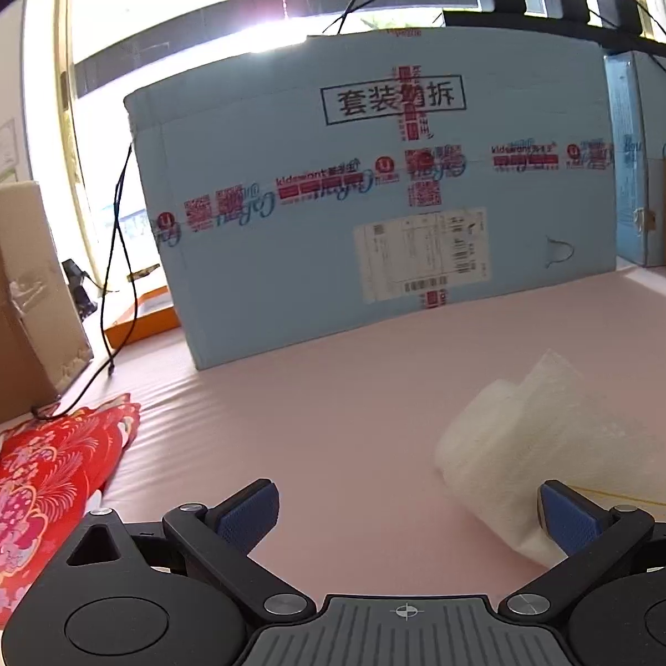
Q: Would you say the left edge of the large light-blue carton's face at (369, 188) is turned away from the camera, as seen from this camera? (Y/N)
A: N
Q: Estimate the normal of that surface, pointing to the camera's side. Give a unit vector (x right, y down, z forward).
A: (0.09, 0.34, -0.94)
